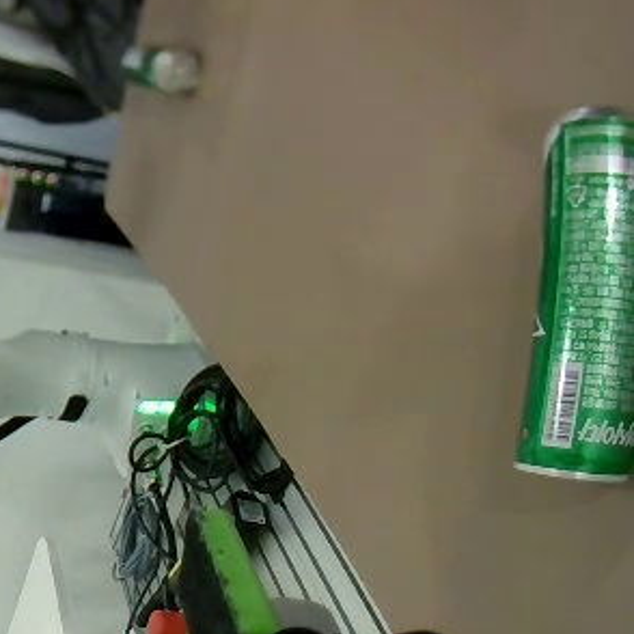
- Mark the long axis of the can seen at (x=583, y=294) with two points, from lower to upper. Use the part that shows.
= (x=570, y=478) and (x=575, y=111)
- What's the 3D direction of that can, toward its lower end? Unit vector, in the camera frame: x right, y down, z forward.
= (-0.08, 0.99, -0.12)
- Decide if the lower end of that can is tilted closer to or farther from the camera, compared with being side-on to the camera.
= closer
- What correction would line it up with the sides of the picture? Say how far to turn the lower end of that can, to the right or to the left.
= turn it right by 1°
